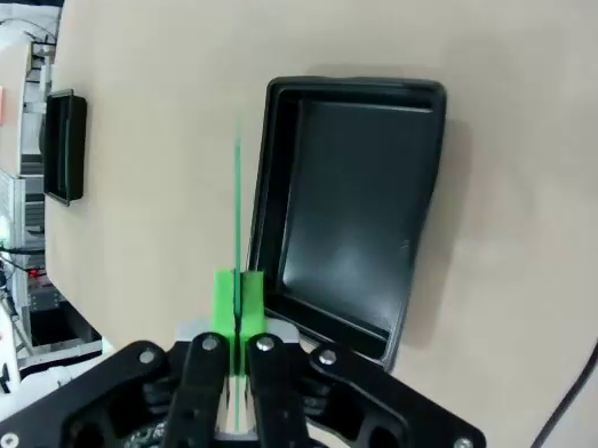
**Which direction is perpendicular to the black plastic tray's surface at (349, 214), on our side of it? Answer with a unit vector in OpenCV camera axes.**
[-0.60, 0.08, -0.80]

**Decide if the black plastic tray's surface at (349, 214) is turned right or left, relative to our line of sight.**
left

